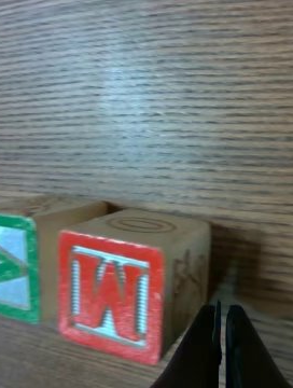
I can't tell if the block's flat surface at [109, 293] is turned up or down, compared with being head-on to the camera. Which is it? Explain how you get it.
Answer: Normal (right, down, forward): [-0.51, 0.09, -0.85]
Result: down
